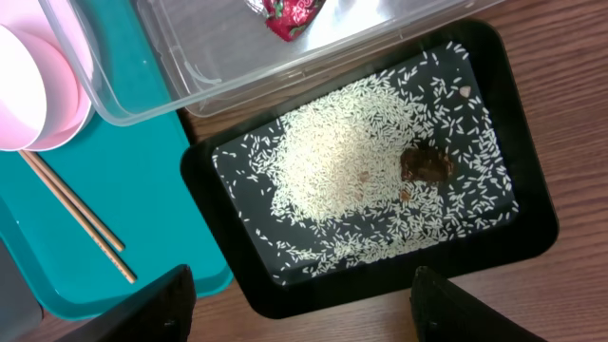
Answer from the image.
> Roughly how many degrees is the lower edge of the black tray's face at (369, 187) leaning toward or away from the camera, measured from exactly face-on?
19 degrees away
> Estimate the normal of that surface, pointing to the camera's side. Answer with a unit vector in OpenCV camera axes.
(-0.19, 0.27, -0.94)
